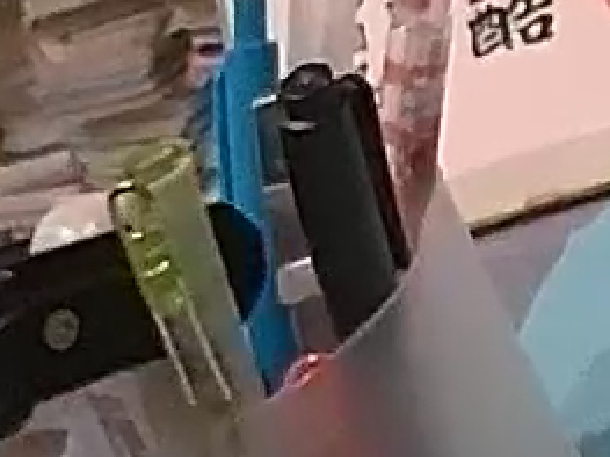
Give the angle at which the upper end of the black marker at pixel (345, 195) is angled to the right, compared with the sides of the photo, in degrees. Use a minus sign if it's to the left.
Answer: -12
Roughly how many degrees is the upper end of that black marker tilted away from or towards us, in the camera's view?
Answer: 35 degrees towards us
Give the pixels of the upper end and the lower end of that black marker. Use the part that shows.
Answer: (318, 60) and (377, 328)
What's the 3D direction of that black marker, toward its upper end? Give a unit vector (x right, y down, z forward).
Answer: [-0.24, -0.78, -0.57]
